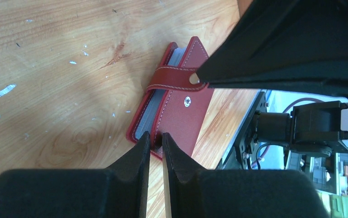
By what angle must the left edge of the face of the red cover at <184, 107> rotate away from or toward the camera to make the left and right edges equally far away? turn it away from the camera by 58°
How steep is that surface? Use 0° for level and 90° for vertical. 4°
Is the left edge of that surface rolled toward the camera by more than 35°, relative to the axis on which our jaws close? yes
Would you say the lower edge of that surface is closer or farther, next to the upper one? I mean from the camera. farther
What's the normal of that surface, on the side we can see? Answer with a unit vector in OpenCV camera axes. [0.82, 0.11, -0.57]
